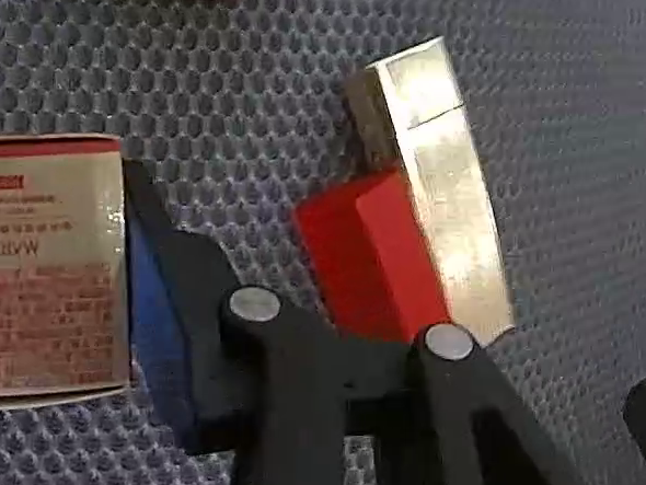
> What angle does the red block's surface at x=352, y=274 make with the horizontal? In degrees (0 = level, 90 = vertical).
74 deg
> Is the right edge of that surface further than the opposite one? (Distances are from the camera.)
no
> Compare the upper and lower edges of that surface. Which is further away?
the lower edge
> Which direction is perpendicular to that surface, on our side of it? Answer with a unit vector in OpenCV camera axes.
(-0.60, 0.46, -0.65)
